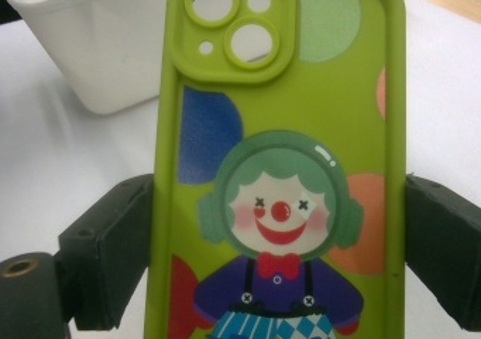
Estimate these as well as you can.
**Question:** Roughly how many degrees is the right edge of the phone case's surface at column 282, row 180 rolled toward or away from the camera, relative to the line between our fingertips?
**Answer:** Toward by 3 degrees.

